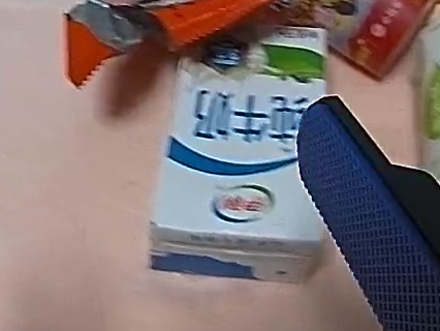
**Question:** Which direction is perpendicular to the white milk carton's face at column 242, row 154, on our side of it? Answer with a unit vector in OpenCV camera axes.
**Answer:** [0.06, -0.54, -0.84]

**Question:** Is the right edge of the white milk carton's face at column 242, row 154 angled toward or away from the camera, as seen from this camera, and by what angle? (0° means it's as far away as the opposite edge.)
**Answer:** away by 5 degrees

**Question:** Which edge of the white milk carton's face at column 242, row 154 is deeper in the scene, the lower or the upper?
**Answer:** upper

